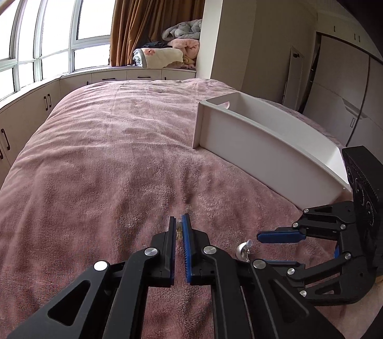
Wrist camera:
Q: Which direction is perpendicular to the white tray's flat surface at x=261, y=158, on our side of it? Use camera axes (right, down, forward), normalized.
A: [-0.63, 0.54, -0.56]
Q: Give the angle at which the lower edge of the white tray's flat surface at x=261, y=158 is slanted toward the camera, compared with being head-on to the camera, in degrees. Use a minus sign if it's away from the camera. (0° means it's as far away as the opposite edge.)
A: -31
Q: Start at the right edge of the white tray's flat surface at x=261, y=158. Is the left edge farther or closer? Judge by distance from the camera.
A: farther
